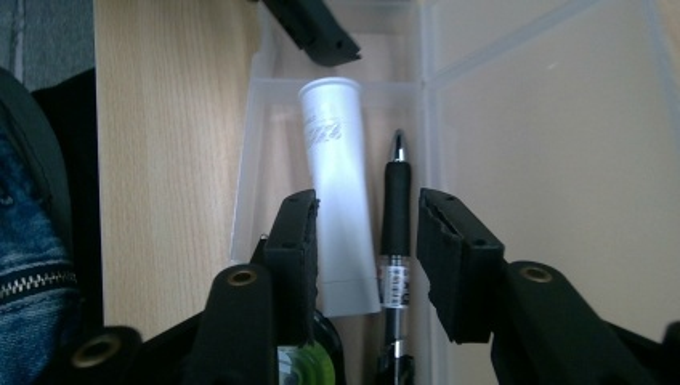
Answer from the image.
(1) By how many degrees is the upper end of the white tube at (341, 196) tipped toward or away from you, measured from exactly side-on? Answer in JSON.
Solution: {"direction": "away", "degrees": 10}
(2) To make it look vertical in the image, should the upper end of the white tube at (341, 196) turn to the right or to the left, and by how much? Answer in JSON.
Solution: {"turn": "right", "degrees": 5}
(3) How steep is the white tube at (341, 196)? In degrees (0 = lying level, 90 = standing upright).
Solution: 5 degrees.
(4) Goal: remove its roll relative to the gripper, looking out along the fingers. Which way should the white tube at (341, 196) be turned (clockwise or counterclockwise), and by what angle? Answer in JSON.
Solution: {"turn": "CW", "degrees": 6}
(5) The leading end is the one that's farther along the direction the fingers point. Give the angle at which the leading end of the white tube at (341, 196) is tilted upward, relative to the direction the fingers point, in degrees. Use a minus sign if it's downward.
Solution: 62
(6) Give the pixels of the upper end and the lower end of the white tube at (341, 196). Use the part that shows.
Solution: (331, 78) and (352, 314)
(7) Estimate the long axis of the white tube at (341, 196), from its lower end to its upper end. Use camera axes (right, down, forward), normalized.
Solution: (-0.08, -0.98, 0.17)
